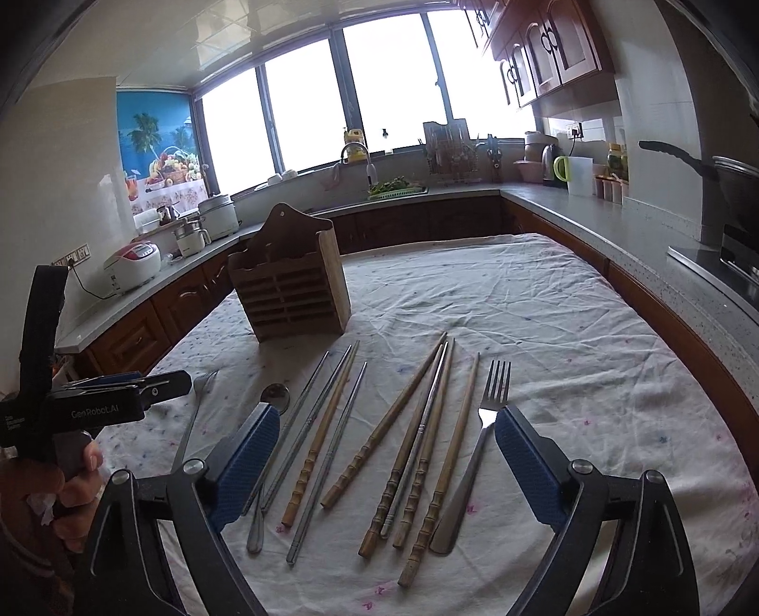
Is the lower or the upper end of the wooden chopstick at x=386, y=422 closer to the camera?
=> The lower end
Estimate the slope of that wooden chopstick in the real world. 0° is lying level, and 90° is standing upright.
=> 2°
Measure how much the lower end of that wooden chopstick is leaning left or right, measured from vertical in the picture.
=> Left by 35°
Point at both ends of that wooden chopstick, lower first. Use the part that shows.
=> x=324, y=507 and x=445, y=333
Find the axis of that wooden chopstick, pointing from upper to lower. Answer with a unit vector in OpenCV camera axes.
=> [-0.50, 0.45, -0.74]
